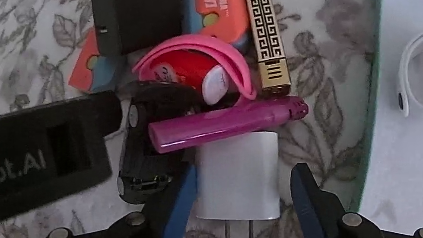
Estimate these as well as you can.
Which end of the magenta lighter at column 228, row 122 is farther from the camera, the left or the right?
Right
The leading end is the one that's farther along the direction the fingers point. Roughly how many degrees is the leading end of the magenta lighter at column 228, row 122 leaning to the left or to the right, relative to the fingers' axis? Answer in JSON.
{"direction": "right", "degrees": 61}
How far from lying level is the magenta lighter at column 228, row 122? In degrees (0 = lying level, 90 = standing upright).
31 degrees
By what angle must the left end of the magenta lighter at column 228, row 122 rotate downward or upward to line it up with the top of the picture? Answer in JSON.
{"turn": "up", "degrees": 14}
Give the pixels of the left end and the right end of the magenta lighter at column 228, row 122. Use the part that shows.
column 150, row 141 and column 306, row 102
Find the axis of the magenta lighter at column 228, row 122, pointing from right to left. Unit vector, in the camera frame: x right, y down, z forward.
[-0.92, 0.21, -0.34]
